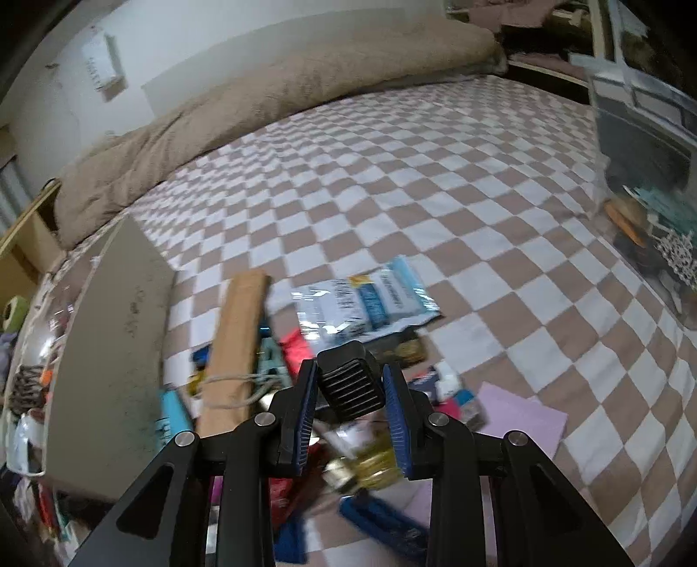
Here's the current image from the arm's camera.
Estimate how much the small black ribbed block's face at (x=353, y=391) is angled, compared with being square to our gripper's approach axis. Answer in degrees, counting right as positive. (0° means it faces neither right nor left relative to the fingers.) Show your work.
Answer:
Normal (right, down, forward): (0.04, 0.14, -0.99)
Fingers: (0.01, -0.20, 0.98)
Result: 3
